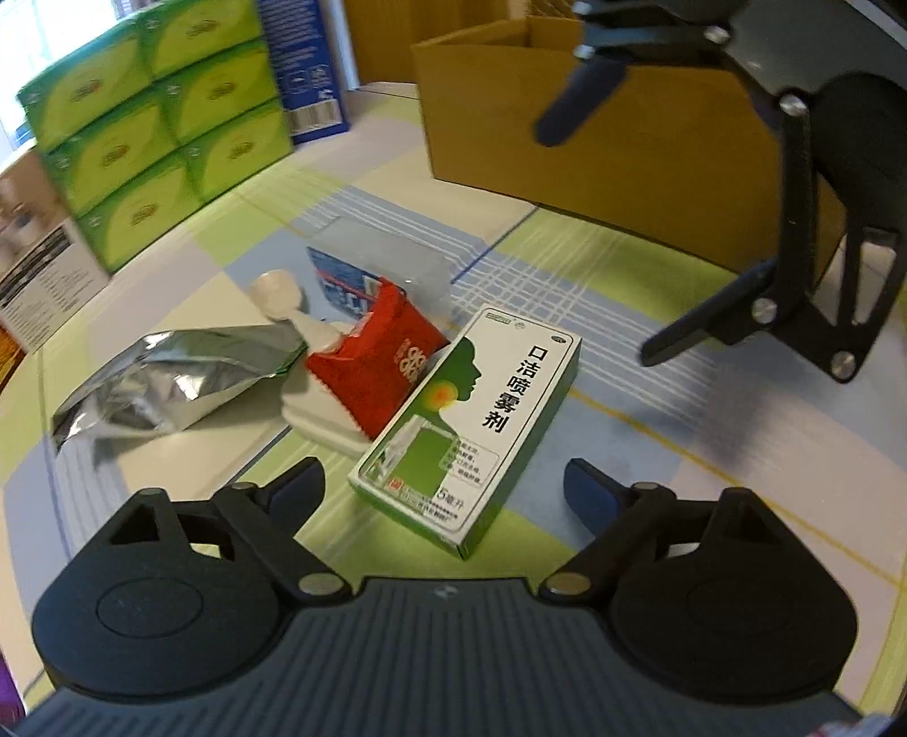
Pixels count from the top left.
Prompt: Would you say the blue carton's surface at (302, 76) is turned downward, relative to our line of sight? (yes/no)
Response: Yes

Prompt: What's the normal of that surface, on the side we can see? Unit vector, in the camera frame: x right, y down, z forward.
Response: x=0.26, y=0.77, z=-0.59

